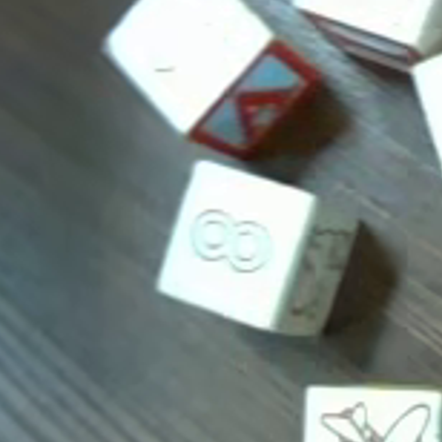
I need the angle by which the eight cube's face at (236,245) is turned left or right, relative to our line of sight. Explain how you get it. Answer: Normal (right, down, forward): x=-0.43, y=-0.14, z=-0.89
Result: 25° left
